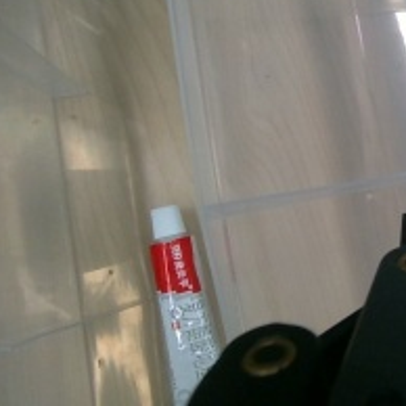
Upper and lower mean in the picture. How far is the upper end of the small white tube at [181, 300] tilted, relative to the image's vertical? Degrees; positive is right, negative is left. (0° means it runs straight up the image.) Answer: -11
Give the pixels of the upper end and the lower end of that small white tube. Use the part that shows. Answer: [162, 208] and [201, 398]
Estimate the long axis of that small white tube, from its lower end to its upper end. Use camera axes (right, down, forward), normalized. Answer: [-0.20, -0.98, 0.07]
